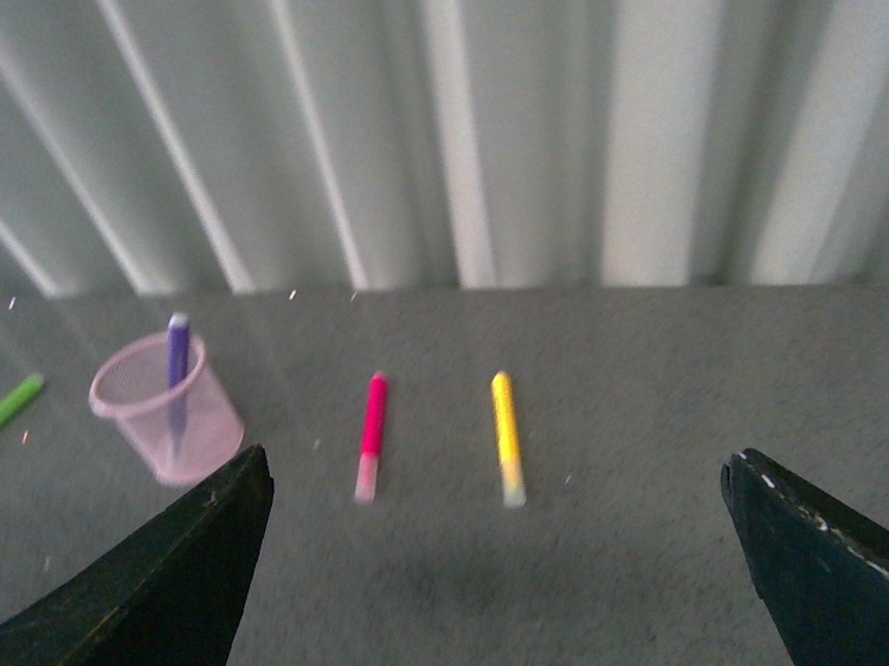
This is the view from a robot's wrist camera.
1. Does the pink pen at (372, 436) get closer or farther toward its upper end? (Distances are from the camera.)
Farther
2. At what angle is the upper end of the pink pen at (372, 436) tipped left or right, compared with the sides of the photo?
Right by 7 degrees
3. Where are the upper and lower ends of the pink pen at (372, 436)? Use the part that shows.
(380, 372) and (364, 503)
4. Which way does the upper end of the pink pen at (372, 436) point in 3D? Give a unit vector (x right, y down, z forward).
[0.00, -0.66, 0.75]
